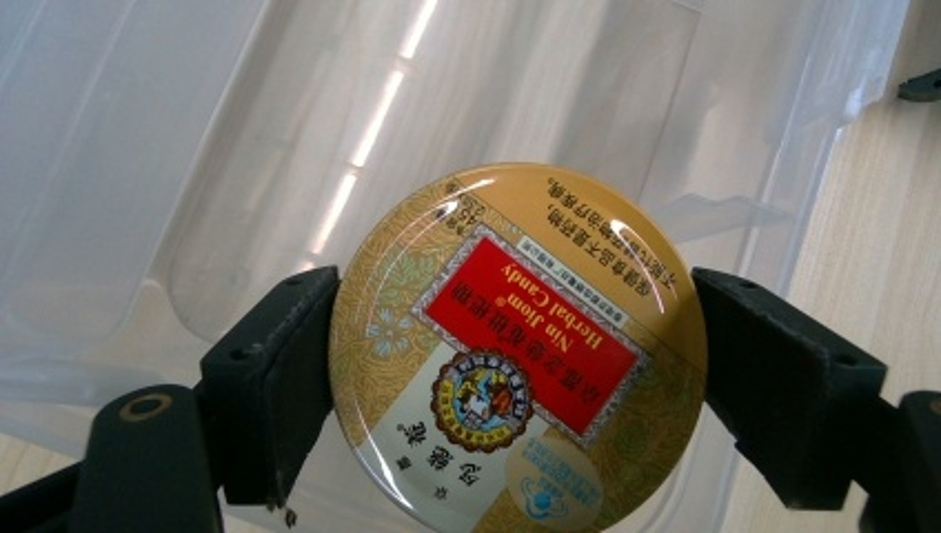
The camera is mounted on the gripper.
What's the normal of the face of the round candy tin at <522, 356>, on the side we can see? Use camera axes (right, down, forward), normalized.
x=0.04, y=-0.06, z=-1.00
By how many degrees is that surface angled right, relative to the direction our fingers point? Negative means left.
2
